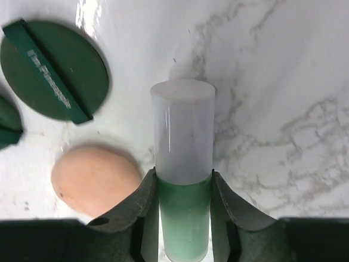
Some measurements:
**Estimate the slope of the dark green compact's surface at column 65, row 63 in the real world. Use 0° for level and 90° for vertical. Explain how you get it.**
Normal (right, down, forward): [0.22, 0.33, -0.92]
Up: [-0.04, 0.49, -0.87]
Result: 17°

